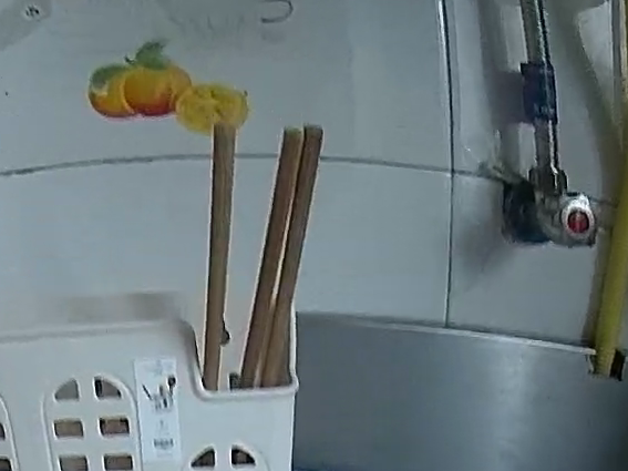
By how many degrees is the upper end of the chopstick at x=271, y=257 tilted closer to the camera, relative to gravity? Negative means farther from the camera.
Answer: 27
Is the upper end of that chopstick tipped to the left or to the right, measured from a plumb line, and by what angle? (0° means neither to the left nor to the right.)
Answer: right by 10°
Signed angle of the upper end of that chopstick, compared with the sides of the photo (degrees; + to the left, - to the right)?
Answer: -10
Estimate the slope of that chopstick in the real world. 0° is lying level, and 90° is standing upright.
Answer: 62°
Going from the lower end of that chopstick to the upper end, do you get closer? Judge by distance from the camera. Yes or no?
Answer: yes
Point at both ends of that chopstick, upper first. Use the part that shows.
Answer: x=294, y=128 and x=246, y=388
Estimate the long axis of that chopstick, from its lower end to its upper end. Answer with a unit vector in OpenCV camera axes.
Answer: [0.20, -0.83, -0.51]
